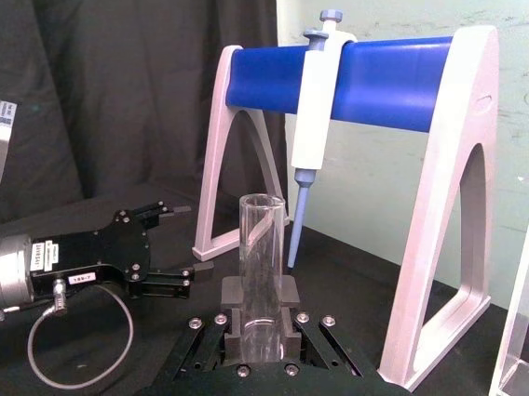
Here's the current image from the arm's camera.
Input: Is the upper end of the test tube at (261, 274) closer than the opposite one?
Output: Yes.
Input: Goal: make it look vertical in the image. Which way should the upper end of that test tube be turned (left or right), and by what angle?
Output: Turn it left by 1°.
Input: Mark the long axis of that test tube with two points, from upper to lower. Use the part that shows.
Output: (262, 194) and (259, 362)
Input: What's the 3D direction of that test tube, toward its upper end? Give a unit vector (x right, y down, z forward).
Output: x=0.02, y=-0.97, z=-0.24
